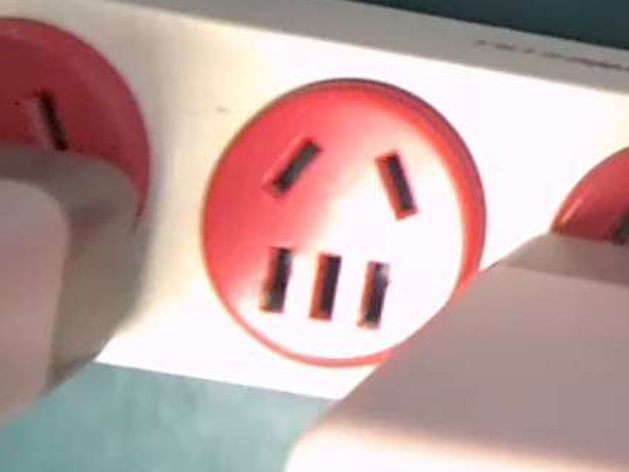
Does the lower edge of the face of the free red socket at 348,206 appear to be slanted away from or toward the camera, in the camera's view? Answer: Away
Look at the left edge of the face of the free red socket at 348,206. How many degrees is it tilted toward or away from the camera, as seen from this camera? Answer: 27° away
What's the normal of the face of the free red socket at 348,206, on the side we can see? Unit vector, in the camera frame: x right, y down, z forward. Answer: x=-0.46, y=0.22, z=-0.86
